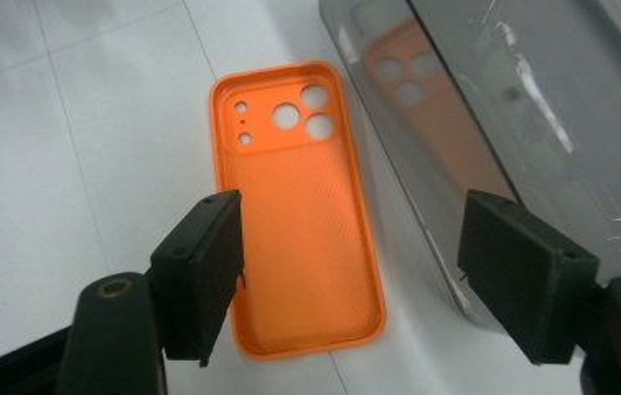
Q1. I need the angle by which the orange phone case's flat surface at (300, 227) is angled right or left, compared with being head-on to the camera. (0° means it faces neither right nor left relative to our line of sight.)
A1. 5 degrees left

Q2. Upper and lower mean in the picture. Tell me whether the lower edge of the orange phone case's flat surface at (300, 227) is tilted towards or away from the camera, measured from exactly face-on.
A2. Towards the camera

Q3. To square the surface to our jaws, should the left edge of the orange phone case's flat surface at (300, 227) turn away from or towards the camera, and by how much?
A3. Turn it 3 degrees towards the camera

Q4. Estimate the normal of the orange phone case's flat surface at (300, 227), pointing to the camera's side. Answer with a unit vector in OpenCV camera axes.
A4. [-0.06, -0.24, -0.97]

